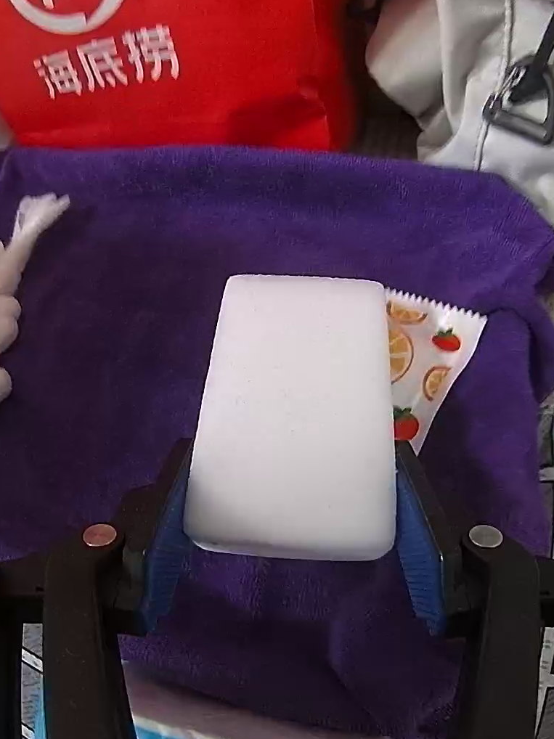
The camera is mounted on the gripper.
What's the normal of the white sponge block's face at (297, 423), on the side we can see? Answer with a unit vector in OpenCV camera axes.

[-0.09, -0.53, -0.84]

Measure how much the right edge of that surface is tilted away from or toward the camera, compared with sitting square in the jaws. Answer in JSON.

{"direction": "toward", "degrees": 4}

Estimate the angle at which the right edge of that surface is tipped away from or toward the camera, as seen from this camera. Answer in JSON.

{"direction": "toward", "degrees": 3}

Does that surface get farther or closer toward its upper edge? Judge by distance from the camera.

farther

